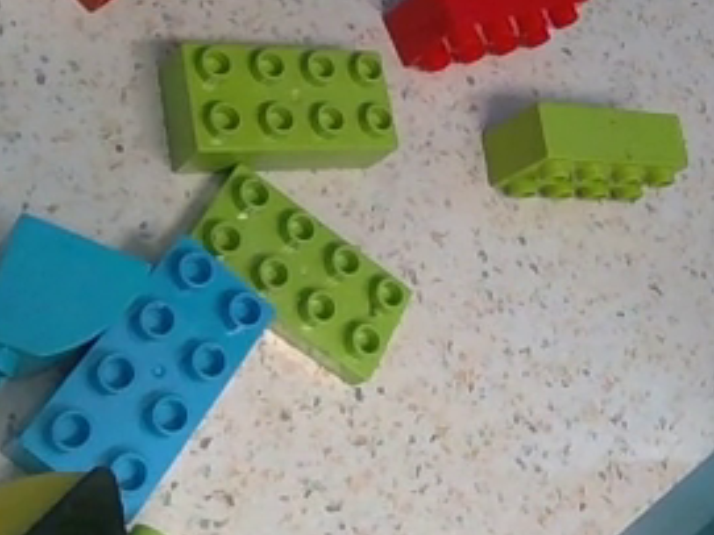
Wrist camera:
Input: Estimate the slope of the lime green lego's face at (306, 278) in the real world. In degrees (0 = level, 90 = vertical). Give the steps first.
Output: Normal (right, down, forward): [0.47, -0.24, -0.85]
Up: [0.48, -0.25, -0.84]
Result: 1 deg
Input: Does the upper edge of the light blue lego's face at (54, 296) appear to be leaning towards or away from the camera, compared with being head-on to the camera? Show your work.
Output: Normal (right, down, forward): [0.48, -0.23, -0.85]
Result: Away
